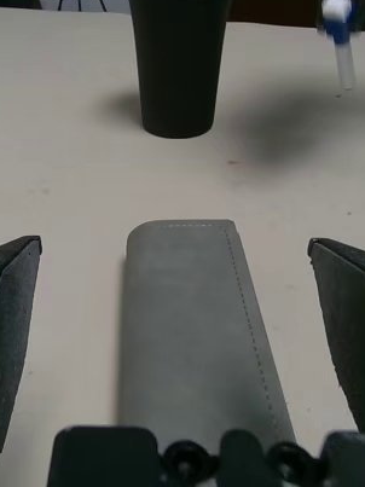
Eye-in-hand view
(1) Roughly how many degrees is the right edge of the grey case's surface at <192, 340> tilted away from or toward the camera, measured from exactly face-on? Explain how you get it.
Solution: Normal (right, down, forward): [0.01, -0.77, -0.64]
Result: 2° away from the camera
